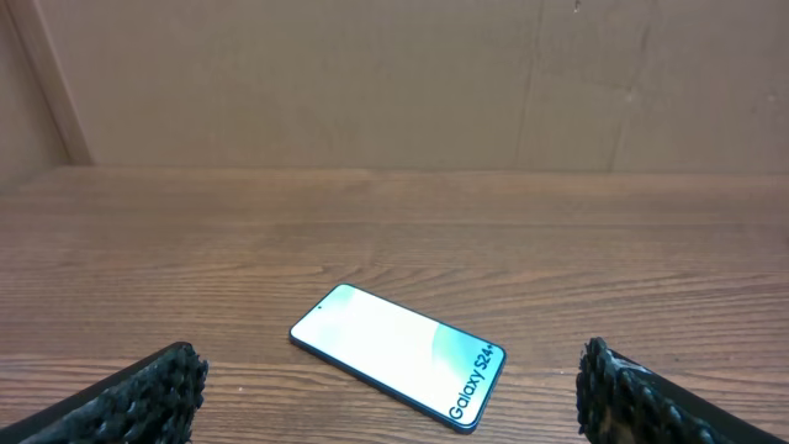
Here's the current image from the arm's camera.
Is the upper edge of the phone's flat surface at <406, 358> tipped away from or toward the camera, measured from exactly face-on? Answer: away
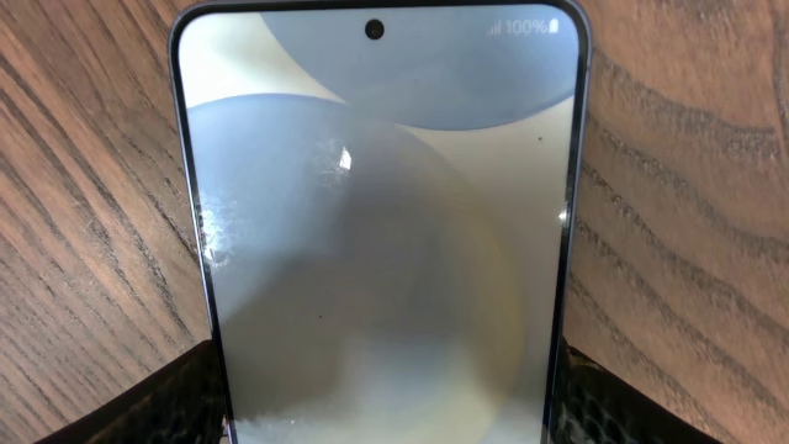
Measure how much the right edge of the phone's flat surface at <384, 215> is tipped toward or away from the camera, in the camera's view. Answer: toward by 3 degrees
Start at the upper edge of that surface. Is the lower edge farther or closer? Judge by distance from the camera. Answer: farther
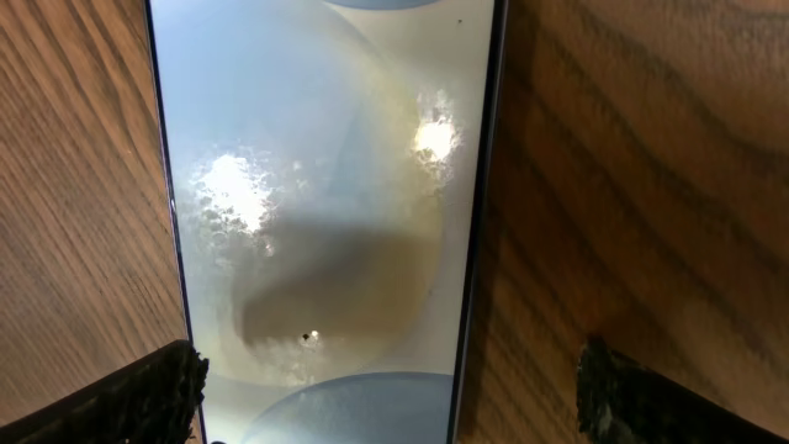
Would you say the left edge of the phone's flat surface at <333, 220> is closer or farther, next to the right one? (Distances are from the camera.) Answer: farther
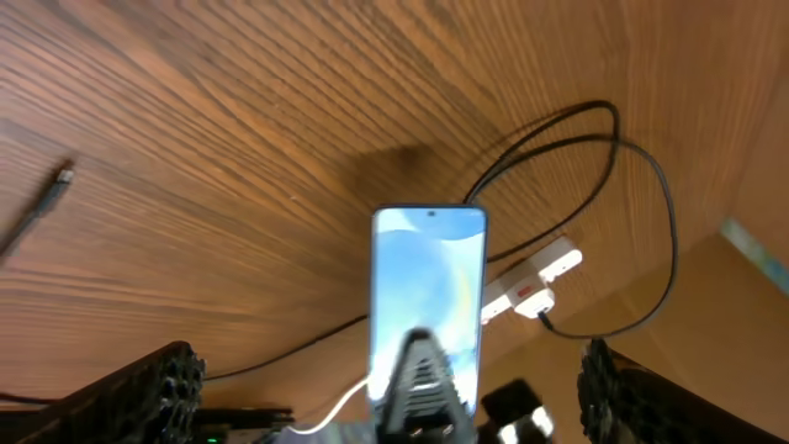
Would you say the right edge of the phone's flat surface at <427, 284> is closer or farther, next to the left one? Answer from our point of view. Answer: farther
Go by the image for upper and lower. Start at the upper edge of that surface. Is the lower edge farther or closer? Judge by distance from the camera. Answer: farther
